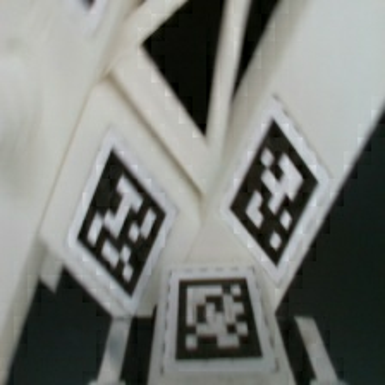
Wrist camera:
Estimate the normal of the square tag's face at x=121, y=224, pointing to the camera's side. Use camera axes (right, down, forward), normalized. (0.07, 0.27, -0.96)
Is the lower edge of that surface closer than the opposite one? No
